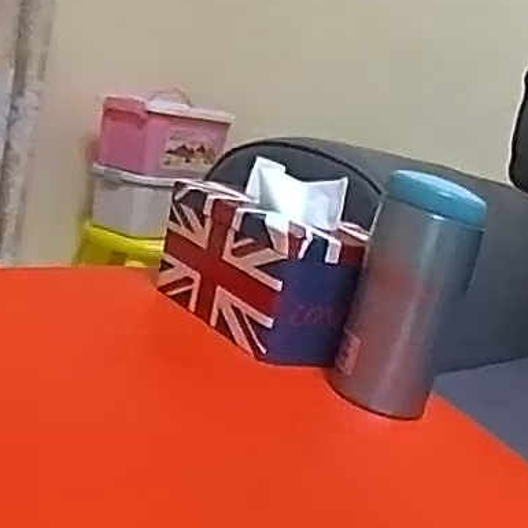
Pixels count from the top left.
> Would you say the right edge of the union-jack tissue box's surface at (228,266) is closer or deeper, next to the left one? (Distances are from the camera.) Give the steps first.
Normal (right, down, forward): [-0.81, -0.06, -0.58]
Result: closer
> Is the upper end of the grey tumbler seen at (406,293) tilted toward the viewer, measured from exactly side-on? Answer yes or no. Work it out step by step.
Ends: upper (440,178); lower (369,409)
Axis, lower to upper (right, down, forward): [0.23, -0.95, -0.22]
Result: yes
